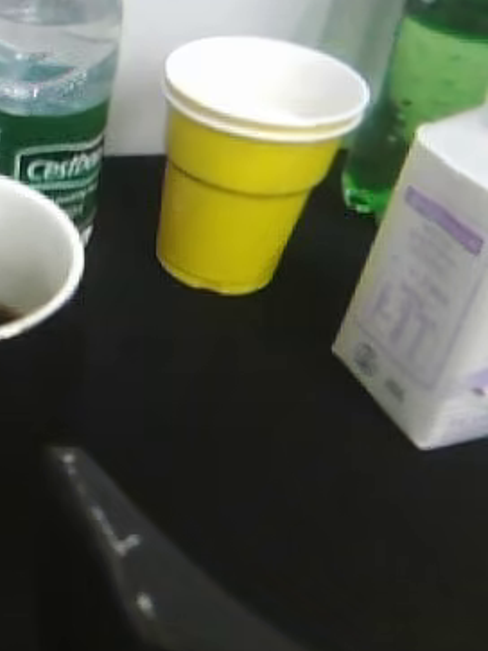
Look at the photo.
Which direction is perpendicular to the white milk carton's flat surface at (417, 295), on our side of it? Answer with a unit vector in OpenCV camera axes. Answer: (-0.84, 0.14, -0.52)
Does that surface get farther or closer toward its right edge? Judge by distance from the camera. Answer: closer
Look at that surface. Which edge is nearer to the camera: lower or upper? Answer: upper
